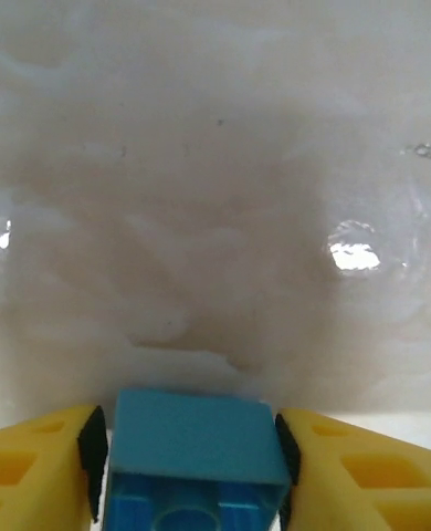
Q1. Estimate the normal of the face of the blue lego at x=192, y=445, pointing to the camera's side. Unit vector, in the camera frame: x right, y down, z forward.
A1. (0.16, -0.86, -0.48)

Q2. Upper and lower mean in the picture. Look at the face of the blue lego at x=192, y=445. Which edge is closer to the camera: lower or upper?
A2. lower

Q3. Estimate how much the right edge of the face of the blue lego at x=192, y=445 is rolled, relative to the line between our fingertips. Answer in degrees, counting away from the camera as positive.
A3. 7

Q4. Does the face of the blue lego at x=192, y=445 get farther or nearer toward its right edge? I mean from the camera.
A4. farther

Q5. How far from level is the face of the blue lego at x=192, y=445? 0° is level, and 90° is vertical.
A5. 87 deg

